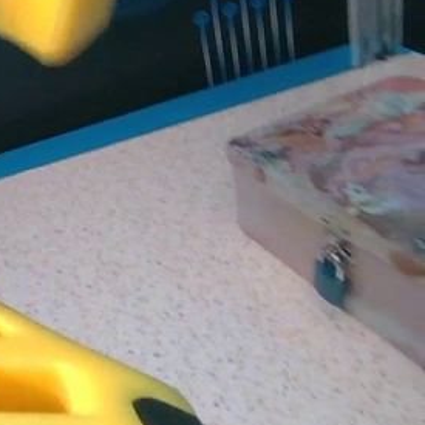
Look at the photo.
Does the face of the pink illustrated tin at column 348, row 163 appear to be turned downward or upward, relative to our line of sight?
Upward.

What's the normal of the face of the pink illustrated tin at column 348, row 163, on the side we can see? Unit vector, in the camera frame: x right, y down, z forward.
(-0.07, -0.79, -0.60)

